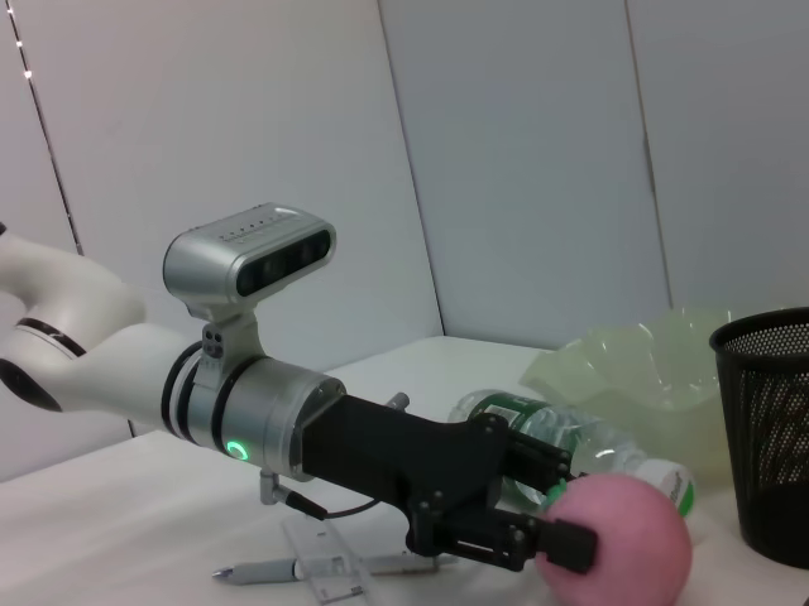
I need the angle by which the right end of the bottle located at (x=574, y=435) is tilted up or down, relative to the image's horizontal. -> 24° down.
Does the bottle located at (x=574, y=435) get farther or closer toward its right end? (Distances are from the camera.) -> Closer.
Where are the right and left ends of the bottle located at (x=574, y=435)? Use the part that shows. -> (x=698, y=490) and (x=462, y=385)
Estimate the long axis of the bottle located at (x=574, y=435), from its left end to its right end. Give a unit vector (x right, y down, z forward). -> x=0.54, y=0.18, z=-0.82
